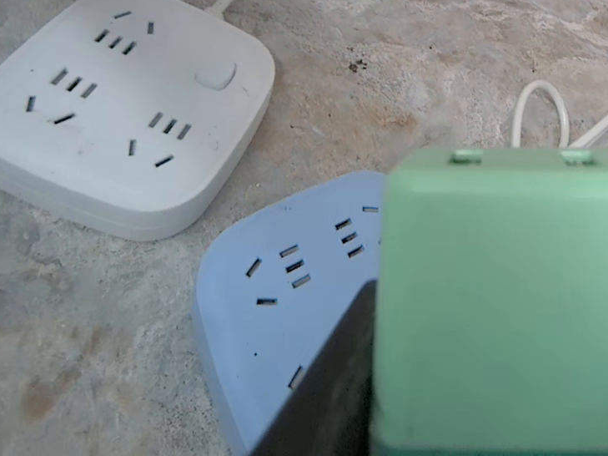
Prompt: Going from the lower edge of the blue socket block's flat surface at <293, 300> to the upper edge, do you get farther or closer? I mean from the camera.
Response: farther

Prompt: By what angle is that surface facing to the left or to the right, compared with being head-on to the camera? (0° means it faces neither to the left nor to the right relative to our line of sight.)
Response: 9 degrees right

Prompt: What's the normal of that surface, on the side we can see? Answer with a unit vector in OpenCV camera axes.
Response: x=0.16, y=-0.40, z=-0.90

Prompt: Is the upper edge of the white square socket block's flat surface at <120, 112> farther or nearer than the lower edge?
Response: farther

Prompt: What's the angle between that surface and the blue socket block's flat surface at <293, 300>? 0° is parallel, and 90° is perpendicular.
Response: 1 degree

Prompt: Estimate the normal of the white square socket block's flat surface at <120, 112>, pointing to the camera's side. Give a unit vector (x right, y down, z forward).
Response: x=0.16, y=-0.39, z=-0.91

